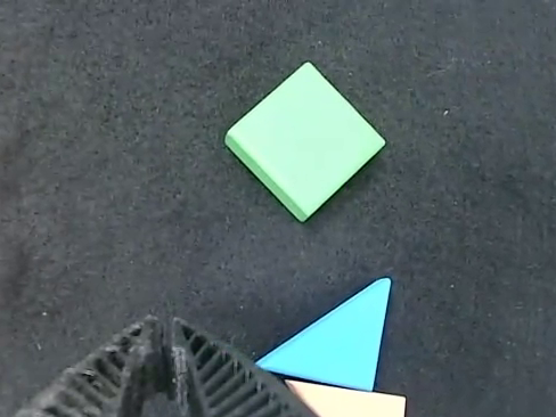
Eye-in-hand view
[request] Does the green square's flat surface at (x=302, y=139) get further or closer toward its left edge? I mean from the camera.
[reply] closer
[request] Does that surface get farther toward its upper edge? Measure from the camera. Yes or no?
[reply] yes
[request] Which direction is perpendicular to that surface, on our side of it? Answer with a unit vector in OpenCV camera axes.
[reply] [0.23, -0.25, -0.94]
